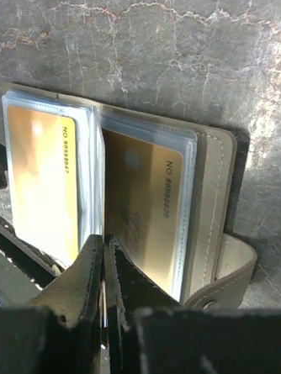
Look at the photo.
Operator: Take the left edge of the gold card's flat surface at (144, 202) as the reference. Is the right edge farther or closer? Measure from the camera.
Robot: closer
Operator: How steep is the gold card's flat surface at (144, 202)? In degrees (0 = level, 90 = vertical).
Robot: 2 deg
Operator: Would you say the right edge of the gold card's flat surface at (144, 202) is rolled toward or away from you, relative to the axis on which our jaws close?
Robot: toward
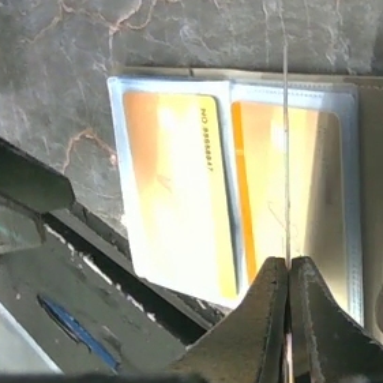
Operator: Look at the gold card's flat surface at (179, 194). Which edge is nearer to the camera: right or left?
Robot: right
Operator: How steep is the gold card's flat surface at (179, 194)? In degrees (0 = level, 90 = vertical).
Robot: 8 deg
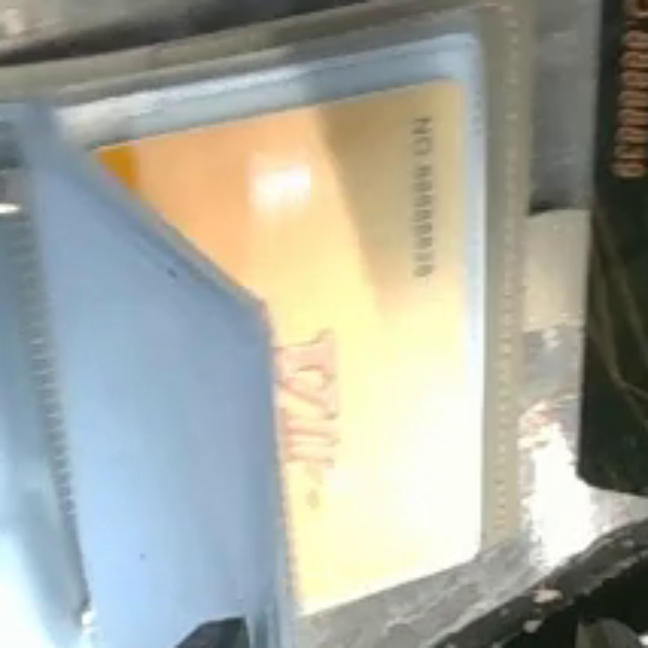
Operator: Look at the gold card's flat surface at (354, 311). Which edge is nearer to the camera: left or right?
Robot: left
